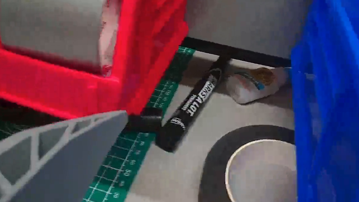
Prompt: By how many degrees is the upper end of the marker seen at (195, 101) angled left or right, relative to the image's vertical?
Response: right by 35 deg

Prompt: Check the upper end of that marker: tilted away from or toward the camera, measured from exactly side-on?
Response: away

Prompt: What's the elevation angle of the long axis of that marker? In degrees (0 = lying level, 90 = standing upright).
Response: 1 deg

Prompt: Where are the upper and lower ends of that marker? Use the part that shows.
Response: (227, 56) and (161, 149)

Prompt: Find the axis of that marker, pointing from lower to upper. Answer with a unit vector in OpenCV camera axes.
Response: (0.44, -0.55, 0.71)

